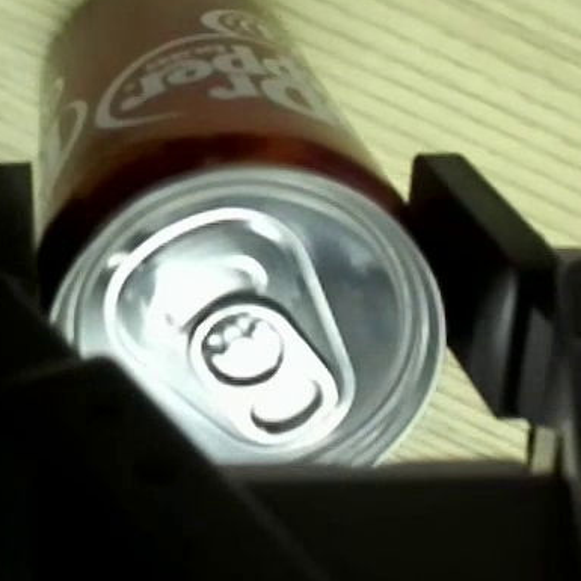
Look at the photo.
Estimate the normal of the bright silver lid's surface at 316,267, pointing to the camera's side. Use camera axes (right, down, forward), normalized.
[0.21, 0.42, -0.88]
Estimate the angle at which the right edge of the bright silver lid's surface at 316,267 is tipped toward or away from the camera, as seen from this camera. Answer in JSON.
{"direction": "away", "degrees": 15}
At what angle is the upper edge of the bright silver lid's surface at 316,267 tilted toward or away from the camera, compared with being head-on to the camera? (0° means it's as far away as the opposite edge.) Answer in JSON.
{"direction": "toward", "degrees": 24}
